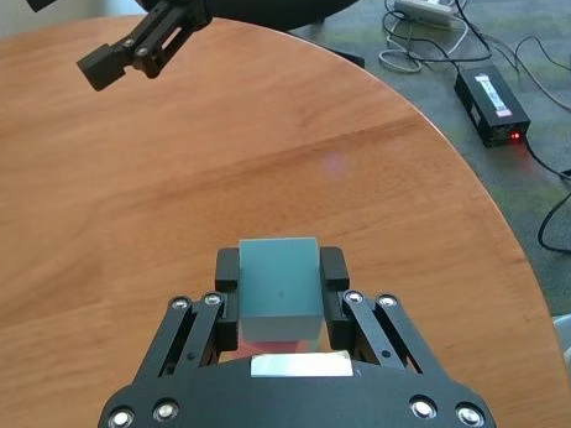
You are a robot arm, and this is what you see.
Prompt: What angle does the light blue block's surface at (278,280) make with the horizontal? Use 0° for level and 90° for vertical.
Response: 4°

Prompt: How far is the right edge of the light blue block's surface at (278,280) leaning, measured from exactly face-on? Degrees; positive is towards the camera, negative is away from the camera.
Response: 0

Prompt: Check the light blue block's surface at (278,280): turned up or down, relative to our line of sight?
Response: up

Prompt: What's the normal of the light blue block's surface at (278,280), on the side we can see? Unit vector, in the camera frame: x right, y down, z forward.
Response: (0.00, -0.53, -0.85)

